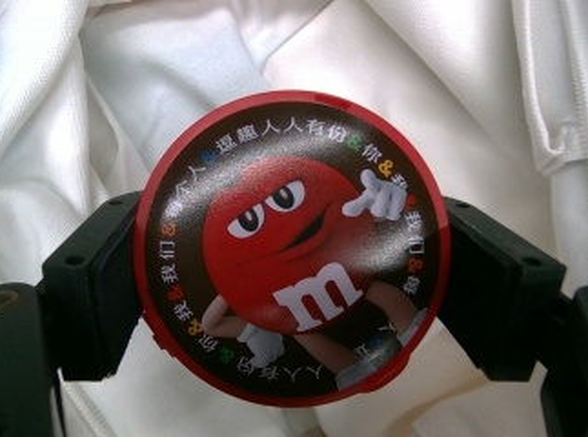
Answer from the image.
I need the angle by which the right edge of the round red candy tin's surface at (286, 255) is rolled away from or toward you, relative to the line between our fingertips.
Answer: 0°
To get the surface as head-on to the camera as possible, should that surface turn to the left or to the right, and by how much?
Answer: turn it 4° to the left
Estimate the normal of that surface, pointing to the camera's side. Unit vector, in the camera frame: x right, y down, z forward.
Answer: [0.09, 0.01, -1.00]
